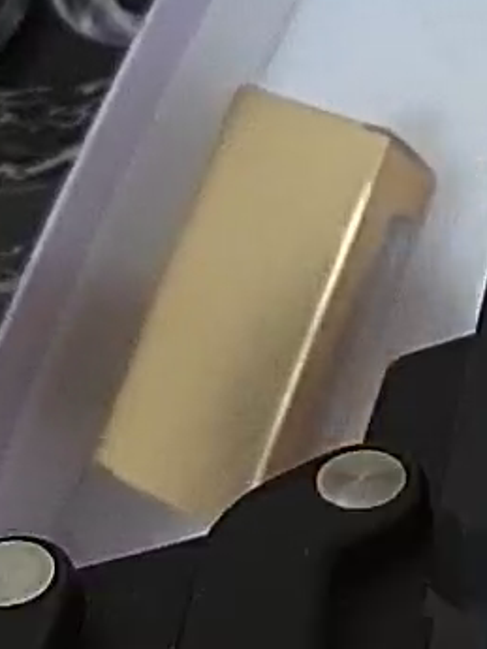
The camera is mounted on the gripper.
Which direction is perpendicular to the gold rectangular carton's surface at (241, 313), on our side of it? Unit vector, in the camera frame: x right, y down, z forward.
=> x=-0.45, y=-0.15, z=-0.88
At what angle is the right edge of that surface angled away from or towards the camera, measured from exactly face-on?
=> 27 degrees towards the camera
